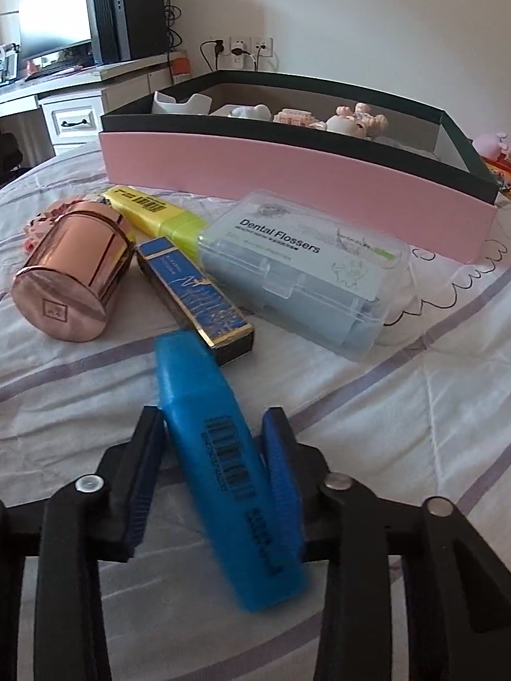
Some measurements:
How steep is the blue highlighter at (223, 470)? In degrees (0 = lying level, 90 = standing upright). 5°.
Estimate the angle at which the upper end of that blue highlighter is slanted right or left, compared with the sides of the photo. 20° left.
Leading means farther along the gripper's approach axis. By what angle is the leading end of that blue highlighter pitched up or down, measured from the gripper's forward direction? 40° up.
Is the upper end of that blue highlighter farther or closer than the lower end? Farther.
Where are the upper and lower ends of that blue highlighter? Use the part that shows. (174, 332) and (275, 604)
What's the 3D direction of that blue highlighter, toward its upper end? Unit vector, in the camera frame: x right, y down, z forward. [-0.38, -0.79, 0.48]
